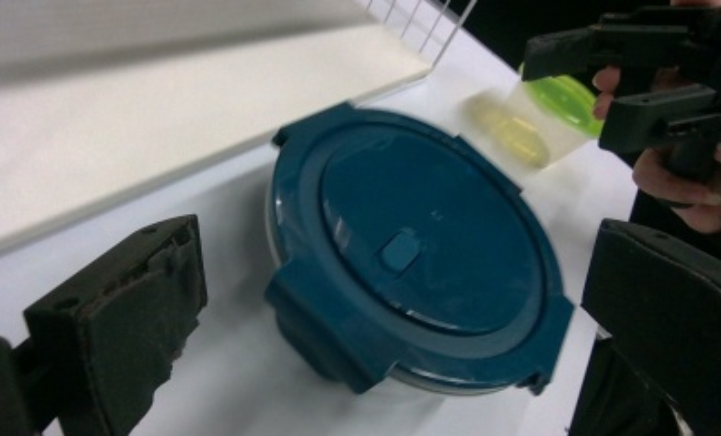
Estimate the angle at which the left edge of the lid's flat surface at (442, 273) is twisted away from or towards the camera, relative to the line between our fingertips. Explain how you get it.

Normal (right, down, forward): x=0.40, y=-0.57, z=-0.72
Line between the fingertips: x=1.00, y=0.00, z=0.01
Result: towards the camera by 24 degrees

